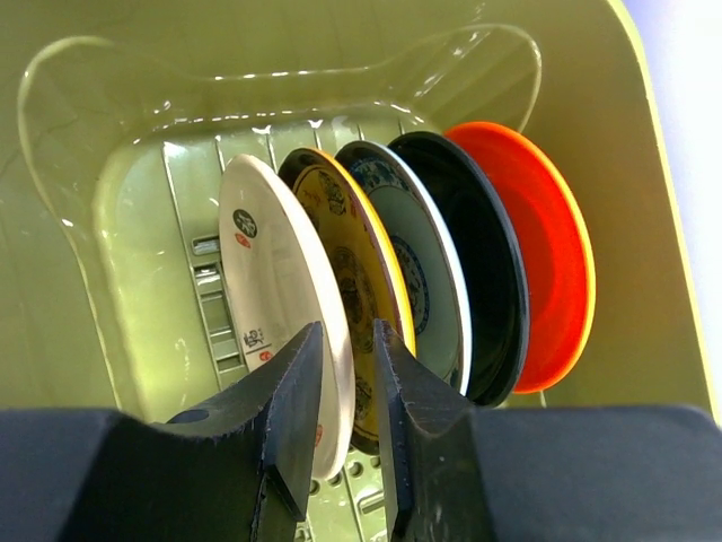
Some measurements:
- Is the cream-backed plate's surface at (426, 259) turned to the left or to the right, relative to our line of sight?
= Left.
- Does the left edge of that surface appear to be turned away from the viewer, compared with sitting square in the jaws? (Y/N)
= Y
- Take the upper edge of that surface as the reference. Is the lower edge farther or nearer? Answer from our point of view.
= Farther.
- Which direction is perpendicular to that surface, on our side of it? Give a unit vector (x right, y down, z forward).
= (-0.91, 0.23, -0.34)
